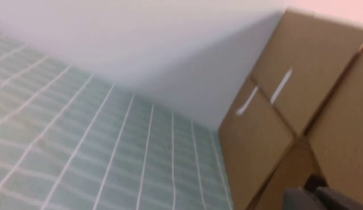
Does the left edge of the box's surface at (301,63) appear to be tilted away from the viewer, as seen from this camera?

Yes

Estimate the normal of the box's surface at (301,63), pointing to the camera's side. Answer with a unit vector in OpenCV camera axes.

(-0.90, -0.41, -0.13)

